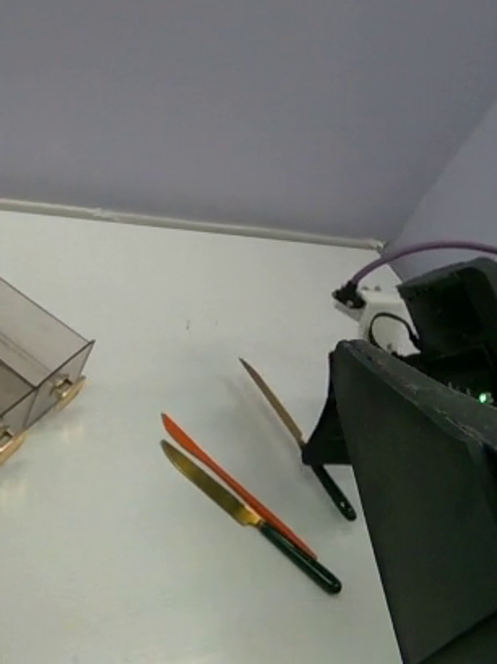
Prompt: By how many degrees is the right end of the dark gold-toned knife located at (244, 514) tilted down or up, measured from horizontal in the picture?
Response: down by 38 deg

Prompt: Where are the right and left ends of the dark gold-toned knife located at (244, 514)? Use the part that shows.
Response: (340, 589) and (157, 445)

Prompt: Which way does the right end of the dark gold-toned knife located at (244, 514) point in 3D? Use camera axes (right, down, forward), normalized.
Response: (0.81, 0.57, -0.13)

